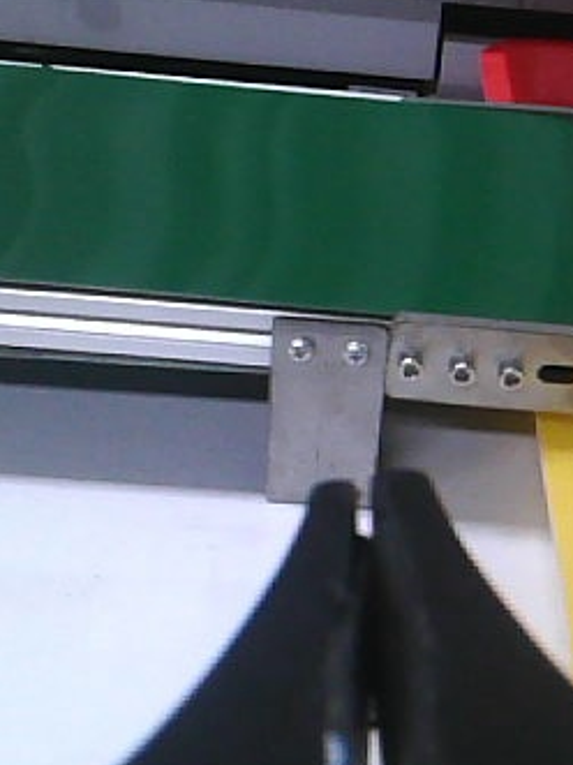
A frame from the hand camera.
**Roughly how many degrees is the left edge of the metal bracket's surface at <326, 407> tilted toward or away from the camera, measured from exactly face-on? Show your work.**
Normal (right, down, forward): (-0.09, 0.60, -0.79)
Result: 4 degrees away from the camera

